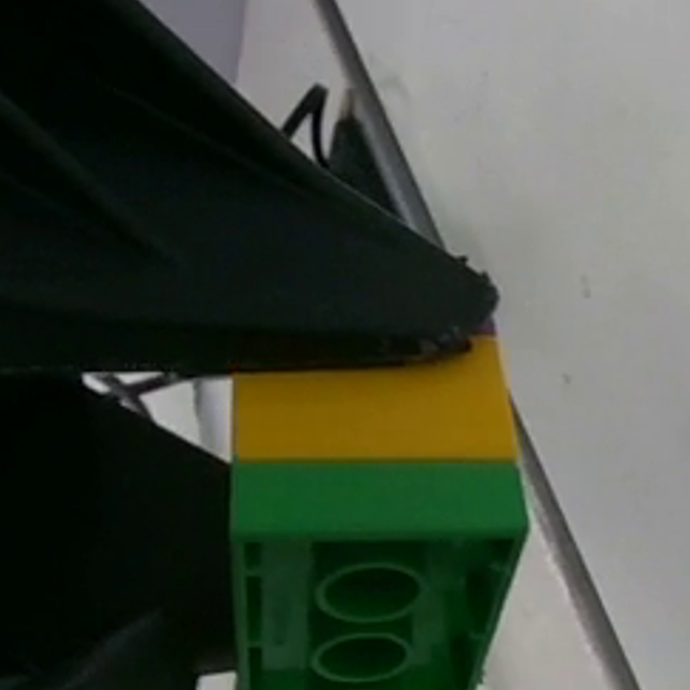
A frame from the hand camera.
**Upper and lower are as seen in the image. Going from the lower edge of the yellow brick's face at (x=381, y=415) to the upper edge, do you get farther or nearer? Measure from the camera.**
farther

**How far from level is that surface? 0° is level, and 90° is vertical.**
81 degrees

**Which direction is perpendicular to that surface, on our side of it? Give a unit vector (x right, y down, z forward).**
(-0.01, -0.70, -0.71)

